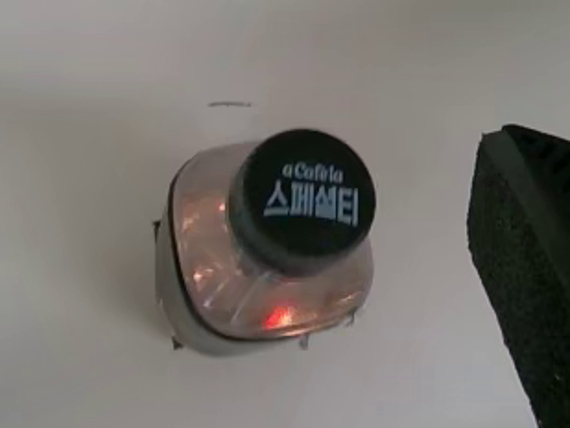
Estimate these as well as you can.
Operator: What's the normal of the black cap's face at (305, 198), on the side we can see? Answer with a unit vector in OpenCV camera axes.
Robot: [0.25, -0.27, -0.93]
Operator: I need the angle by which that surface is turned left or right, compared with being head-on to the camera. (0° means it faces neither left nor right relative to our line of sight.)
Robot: 17° right
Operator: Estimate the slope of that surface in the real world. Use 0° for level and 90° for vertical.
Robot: 2°
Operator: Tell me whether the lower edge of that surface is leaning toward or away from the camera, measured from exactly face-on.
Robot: toward the camera
